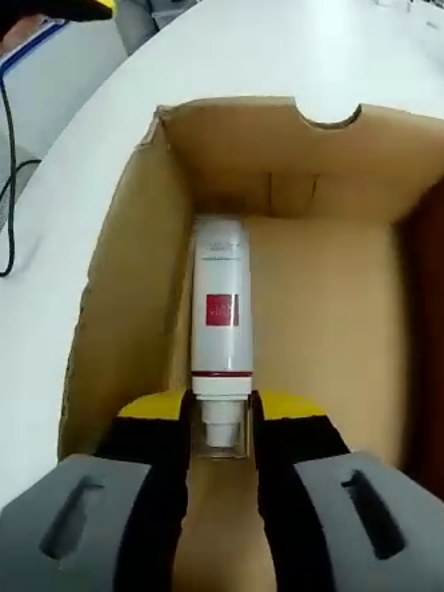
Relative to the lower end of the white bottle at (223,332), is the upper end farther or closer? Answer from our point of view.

Farther.

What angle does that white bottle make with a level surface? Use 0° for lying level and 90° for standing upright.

2 degrees.

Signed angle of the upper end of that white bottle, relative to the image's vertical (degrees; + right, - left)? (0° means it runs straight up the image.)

0

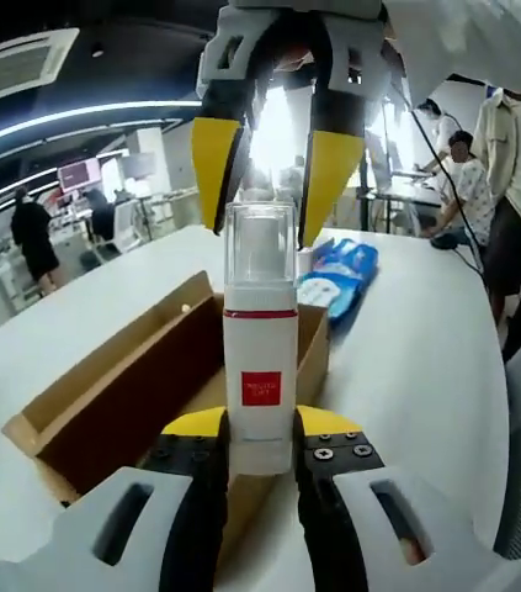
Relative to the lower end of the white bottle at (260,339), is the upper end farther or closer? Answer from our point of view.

Closer.

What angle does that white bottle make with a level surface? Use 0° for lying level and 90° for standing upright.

65 degrees.

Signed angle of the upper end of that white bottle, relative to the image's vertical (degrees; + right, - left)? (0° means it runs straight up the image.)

0

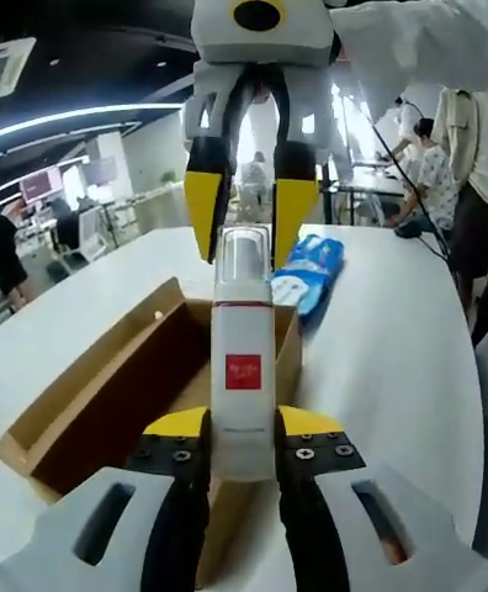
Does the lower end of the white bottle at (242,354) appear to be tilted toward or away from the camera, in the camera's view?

Toward the camera.

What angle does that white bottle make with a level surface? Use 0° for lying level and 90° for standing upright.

39 degrees.

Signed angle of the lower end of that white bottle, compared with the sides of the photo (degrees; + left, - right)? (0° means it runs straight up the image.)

0

